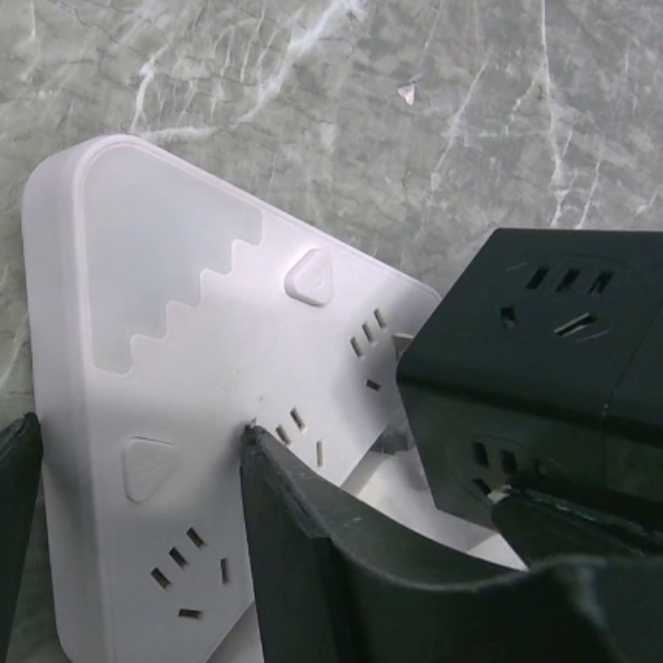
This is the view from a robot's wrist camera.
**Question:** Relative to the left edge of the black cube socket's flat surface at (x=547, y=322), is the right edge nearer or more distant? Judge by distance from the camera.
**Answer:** Nearer

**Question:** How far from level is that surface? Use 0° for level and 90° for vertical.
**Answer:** 73°

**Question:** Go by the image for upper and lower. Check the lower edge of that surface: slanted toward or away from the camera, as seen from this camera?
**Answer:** Toward

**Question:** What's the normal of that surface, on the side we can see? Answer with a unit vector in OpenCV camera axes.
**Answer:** x=-0.39, y=-0.68, z=-0.62

